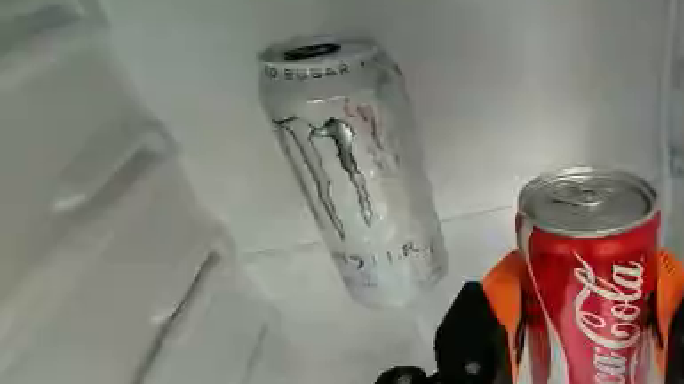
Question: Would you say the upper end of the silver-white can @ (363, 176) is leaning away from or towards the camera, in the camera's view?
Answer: Towards

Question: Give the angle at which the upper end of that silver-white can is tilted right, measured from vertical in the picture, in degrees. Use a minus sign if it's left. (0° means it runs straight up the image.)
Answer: -18

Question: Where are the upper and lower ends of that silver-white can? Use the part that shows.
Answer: (317, 37) and (405, 302)

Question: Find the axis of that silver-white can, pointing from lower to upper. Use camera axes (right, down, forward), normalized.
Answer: [-0.27, -0.85, -0.46]

